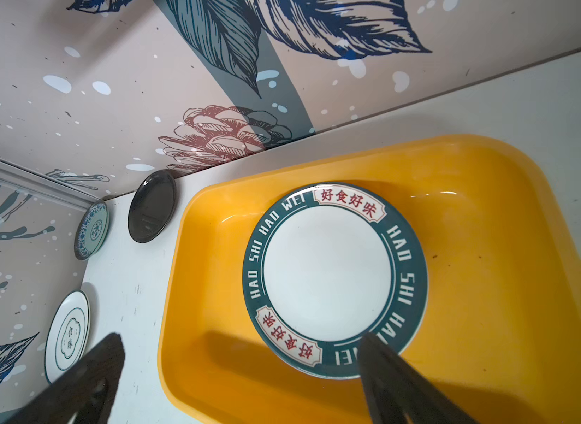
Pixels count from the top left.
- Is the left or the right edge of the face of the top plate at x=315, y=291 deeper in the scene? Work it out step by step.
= Normal (right, down, forward): [-0.32, -0.38, -0.87]
Result: left
